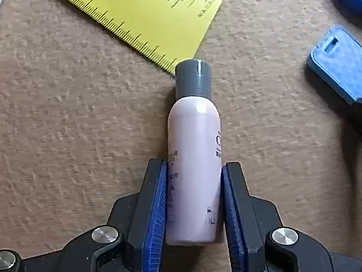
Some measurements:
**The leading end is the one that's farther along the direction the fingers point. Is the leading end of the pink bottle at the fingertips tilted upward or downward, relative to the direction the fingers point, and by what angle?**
43 degrees up

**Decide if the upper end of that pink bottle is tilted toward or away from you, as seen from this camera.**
away

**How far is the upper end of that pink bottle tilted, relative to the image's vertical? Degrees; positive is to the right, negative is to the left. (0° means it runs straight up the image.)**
-1

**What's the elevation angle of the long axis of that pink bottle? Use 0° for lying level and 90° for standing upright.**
9 degrees

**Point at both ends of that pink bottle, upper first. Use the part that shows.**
(193, 59) and (196, 245)

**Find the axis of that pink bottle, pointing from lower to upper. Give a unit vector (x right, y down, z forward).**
x=0.01, y=-0.92, z=0.39

